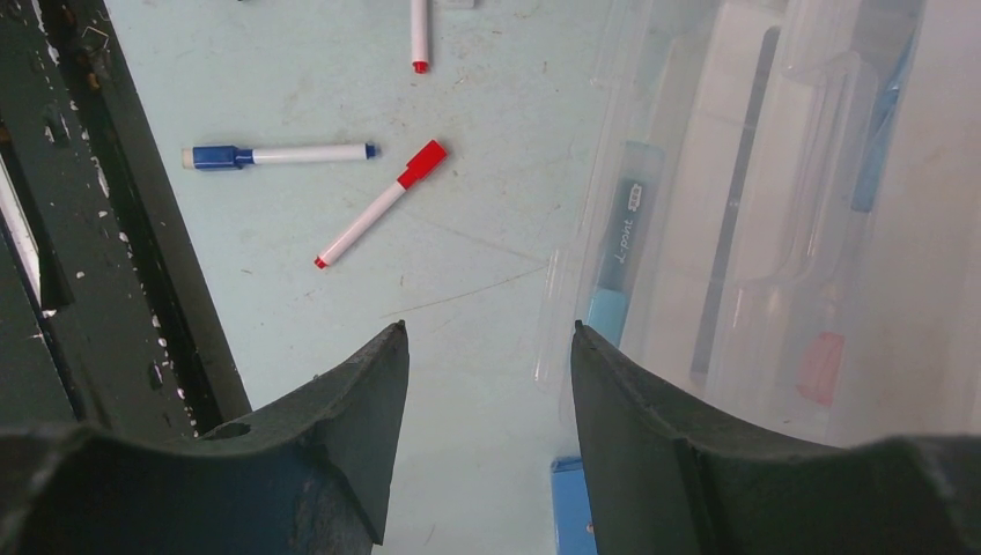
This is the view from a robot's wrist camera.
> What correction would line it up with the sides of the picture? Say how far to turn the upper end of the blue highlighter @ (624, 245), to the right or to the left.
turn it 14° left
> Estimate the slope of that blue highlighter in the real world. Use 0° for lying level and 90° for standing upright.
2°
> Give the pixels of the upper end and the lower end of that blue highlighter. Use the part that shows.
(648, 144) and (600, 341)
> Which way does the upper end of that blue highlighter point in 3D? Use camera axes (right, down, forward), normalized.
(0.25, -0.97, 0.02)
